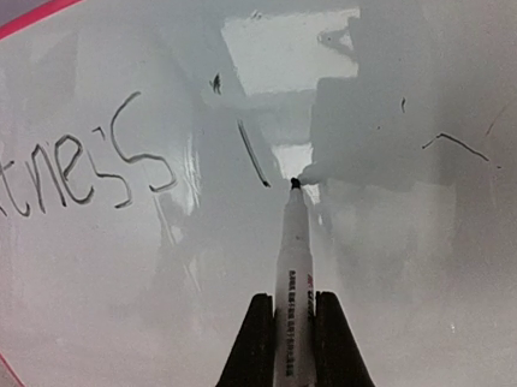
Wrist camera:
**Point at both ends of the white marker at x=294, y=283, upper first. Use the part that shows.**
x=297, y=179 and x=291, y=386

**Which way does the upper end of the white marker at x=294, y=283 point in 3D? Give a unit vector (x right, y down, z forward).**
[0.10, -0.42, 0.90]

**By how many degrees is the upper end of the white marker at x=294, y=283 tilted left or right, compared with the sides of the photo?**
2° right

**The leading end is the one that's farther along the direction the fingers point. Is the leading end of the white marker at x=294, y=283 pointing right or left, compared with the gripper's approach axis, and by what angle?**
1° right

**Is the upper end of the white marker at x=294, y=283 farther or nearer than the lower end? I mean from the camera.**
Farther

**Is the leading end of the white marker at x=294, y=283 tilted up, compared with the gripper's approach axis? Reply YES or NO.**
NO

